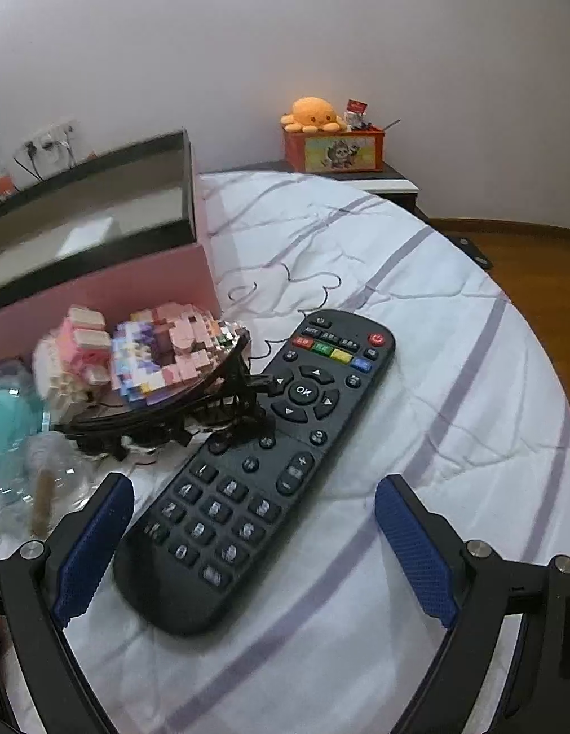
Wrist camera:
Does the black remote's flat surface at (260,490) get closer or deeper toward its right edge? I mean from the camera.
Closer.
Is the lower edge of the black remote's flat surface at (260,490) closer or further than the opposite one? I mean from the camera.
Closer.
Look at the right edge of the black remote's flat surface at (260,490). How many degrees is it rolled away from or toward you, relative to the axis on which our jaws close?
Toward by 10 degrees.
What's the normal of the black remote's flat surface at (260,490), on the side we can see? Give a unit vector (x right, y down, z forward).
(-0.09, -0.66, -0.74)
